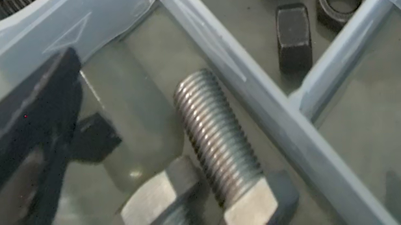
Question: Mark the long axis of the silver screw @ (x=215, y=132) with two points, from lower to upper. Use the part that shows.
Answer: (x=243, y=196) and (x=190, y=75)

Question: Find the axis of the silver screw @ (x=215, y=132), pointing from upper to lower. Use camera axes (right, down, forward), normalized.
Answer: x=0.45, y=0.80, z=-0.38

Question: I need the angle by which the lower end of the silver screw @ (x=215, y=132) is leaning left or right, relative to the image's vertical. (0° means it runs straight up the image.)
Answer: 24° right

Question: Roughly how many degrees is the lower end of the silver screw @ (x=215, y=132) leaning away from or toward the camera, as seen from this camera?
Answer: 20° toward the camera

